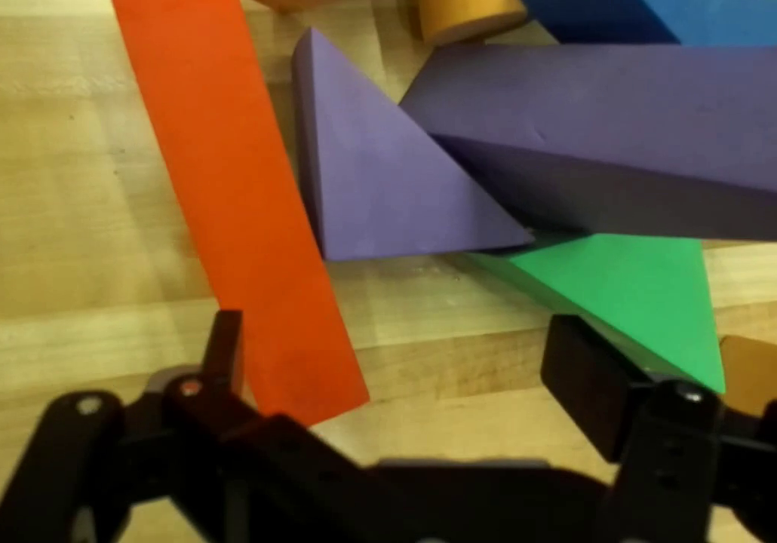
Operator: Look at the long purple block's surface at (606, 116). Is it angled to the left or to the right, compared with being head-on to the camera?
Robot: to the left
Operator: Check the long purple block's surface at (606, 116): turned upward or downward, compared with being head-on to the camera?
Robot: upward
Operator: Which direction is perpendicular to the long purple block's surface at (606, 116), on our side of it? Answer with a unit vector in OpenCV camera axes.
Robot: (-0.56, -0.42, -0.71)
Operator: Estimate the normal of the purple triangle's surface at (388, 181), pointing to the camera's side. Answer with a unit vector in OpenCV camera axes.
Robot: (0.31, 0.06, -0.95)
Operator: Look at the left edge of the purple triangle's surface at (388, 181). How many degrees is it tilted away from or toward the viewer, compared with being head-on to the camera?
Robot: 18° toward the viewer
